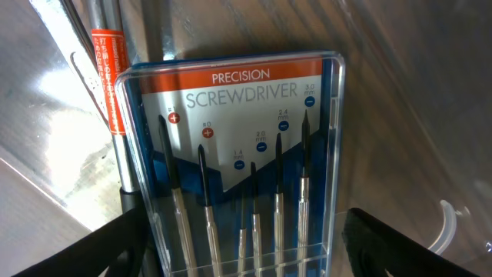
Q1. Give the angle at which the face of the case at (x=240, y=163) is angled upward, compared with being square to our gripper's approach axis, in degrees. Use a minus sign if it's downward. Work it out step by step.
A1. Normal (right, down, forward): [0.12, 0.30, -0.95]
Fingers: [0.00, -0.42, 0.91]
Result: 7

